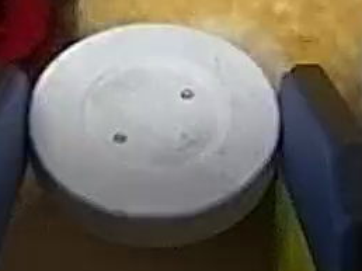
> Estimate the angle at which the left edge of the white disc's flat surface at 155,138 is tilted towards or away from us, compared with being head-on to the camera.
1 deg away from us
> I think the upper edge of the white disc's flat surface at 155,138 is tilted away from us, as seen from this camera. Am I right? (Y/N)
Y
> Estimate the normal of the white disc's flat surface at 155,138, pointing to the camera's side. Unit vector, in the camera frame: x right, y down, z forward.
(0.00, -0.50, -0.87)
